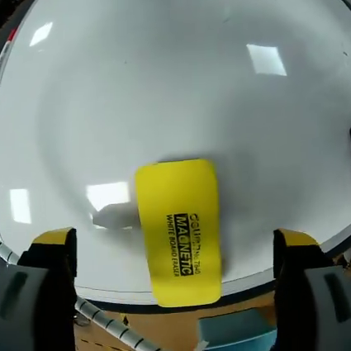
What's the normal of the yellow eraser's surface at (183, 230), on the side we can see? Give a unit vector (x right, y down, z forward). x=-0.05, y=0.01, z=-1.00
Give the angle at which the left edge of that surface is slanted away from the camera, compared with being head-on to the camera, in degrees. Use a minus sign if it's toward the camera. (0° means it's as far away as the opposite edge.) 0
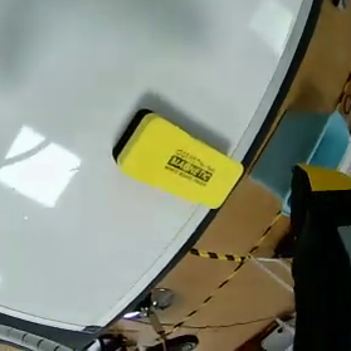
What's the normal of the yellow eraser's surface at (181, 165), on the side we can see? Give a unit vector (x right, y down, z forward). x=0.41, y=0.45, z=-0.79
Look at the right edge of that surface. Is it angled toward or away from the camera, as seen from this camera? Away
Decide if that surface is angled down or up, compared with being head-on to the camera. Down
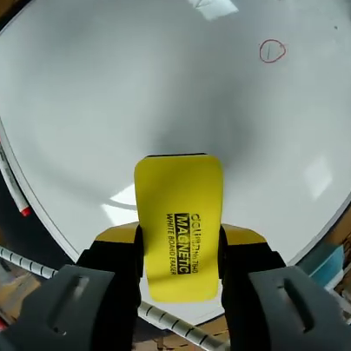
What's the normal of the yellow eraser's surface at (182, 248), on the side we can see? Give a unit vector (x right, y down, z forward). x=-0.01, y=0.16, z=-0.99
